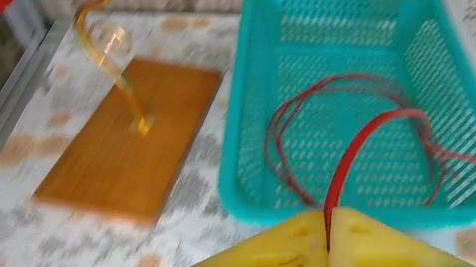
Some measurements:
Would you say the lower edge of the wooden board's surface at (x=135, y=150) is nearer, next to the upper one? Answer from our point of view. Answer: yes
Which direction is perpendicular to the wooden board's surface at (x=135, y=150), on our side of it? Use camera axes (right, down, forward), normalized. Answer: (-0.04, -0.59, -0.80)
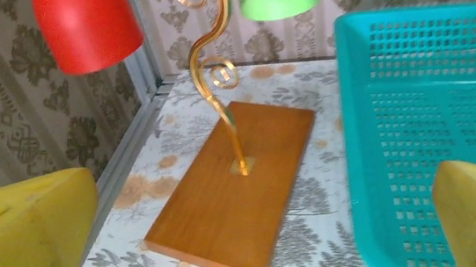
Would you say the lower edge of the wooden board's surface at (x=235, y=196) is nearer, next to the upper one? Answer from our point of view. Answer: yes
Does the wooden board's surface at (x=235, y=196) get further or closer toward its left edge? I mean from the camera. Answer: further
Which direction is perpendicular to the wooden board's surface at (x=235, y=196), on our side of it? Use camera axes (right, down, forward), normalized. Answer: (-0.16, -0.71, -0.69)
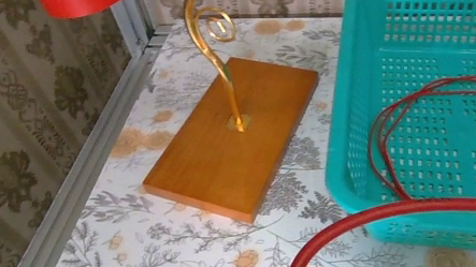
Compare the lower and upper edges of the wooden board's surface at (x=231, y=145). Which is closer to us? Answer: the lower edge
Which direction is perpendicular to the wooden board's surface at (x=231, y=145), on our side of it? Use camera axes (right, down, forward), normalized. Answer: (-0.14, -0.66, -0.74)
